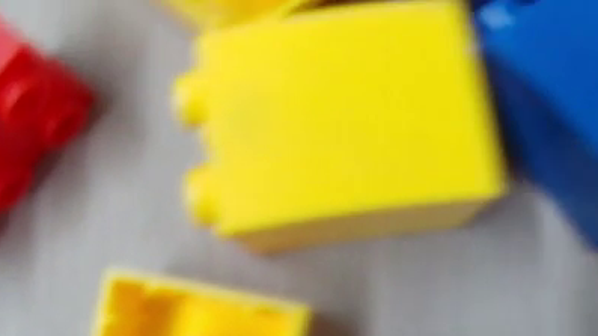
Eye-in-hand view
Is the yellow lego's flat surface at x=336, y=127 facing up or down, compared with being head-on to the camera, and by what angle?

up by 18°

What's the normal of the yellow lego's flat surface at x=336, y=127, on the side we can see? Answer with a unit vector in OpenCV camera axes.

x=-0.09, y=-0.25, z=-0.97

